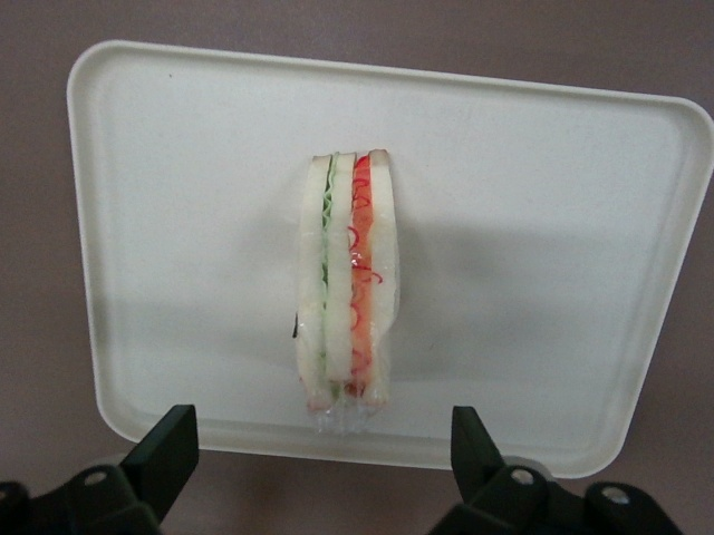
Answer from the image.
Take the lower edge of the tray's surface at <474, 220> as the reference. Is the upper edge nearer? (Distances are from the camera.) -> yep
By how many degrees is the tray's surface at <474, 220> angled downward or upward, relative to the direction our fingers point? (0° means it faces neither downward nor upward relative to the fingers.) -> 7° down
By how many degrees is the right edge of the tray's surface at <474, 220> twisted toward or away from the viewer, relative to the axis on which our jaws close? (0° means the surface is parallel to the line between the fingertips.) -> 1° toward
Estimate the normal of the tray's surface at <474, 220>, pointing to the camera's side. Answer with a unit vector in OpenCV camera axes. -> [-0.02, 0.28, -0.96]
